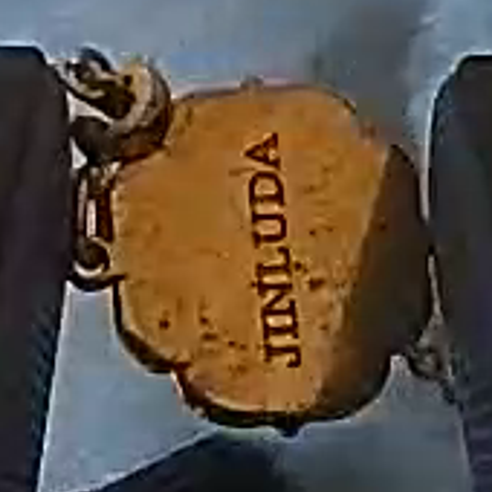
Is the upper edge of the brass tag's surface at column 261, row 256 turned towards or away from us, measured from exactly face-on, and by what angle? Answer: away from us by 20°
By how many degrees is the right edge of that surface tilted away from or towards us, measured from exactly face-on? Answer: towards us by 4°
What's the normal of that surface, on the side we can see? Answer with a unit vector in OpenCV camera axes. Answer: (-0.07, -0.35, -0.93)
